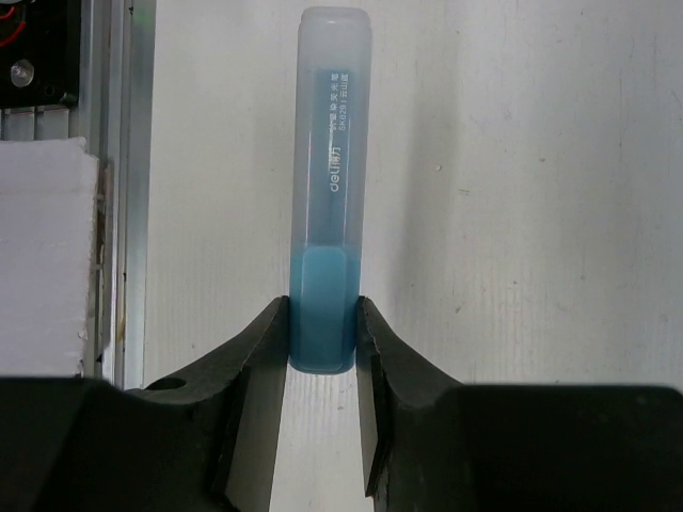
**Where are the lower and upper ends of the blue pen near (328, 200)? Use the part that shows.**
(321, 373) and (336, 7)

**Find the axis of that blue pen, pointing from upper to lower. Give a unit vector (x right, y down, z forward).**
[-0.04, 1.00, 0.05]

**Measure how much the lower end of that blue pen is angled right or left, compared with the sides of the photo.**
2 deg left

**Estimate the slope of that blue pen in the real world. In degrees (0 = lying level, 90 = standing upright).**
5 deg

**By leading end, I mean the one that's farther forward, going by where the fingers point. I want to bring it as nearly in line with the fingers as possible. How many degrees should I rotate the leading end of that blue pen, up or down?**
turn it 43 deg down

